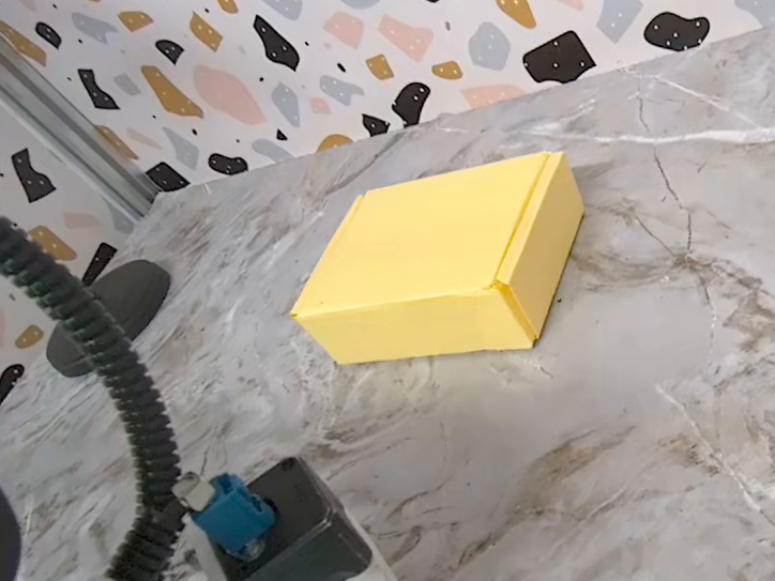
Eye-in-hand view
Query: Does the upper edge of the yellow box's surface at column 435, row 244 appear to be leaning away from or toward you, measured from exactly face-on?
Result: away from me
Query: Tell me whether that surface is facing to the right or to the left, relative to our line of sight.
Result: to the left
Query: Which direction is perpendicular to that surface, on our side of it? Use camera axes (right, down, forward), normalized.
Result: [-0.58, -0.65, -0.49]
